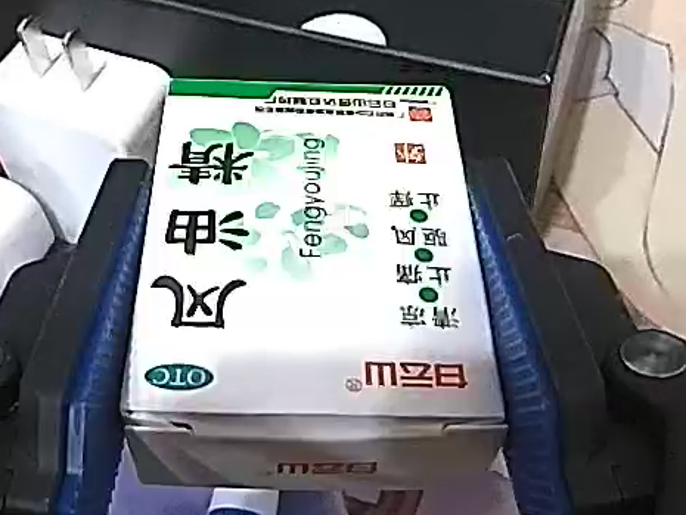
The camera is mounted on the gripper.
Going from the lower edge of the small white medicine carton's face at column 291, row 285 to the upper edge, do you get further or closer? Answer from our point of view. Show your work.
Normal (right, down, forward): (0.07, -0.60, -0.79)
Result: Further.
